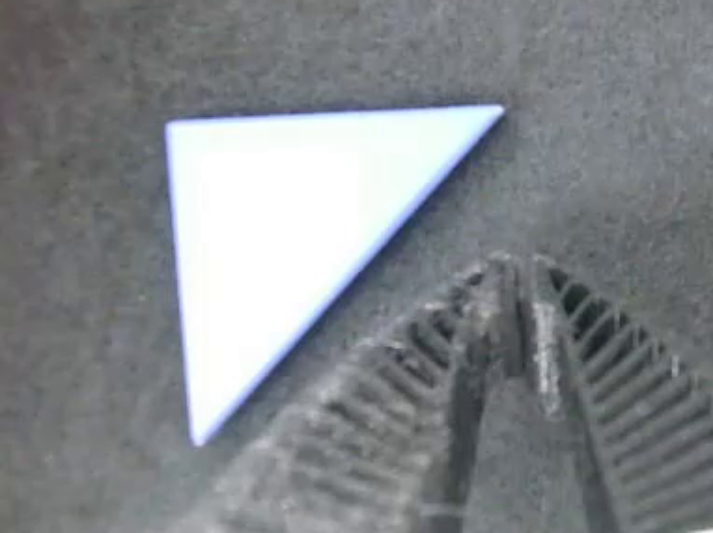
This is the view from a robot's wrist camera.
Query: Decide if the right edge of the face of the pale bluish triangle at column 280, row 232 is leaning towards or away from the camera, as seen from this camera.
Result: towards
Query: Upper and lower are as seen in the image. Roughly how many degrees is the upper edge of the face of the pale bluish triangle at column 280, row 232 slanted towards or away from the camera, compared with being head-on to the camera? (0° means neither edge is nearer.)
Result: 4° towards
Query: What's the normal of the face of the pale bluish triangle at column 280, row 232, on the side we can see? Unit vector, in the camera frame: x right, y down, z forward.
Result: (-0.19, 0.11, -0.97)
